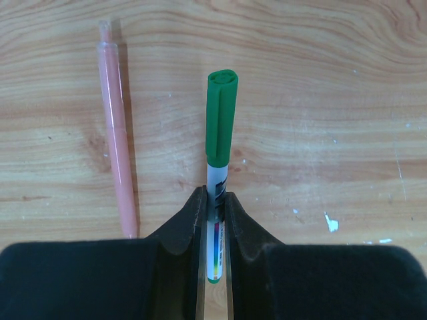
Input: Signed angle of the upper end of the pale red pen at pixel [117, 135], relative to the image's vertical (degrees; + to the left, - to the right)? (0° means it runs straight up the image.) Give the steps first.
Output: Ends: upper [102, 22]; lower [131, 238]
Result: 8
